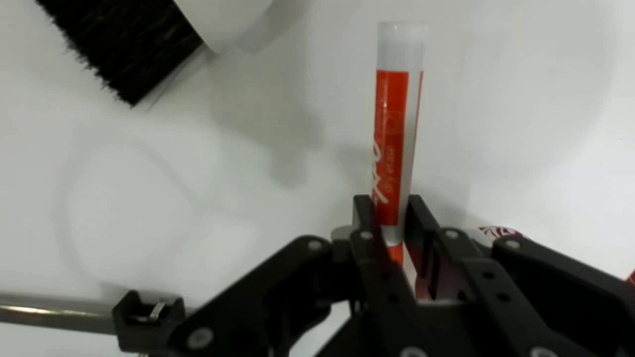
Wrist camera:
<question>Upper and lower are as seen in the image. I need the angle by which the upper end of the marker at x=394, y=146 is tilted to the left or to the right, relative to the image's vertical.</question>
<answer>To the right by 3°</answer>
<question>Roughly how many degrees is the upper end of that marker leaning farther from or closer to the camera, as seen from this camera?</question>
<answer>Closer to the camera by 20°</answer>
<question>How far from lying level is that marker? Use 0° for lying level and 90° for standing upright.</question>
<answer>1°</answer>
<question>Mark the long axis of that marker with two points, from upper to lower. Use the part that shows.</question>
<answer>x=400, y=22 and x=388, y=263</answer>
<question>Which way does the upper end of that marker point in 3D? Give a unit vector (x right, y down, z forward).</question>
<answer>(-0.04, -0.92, -0.40)</answer>
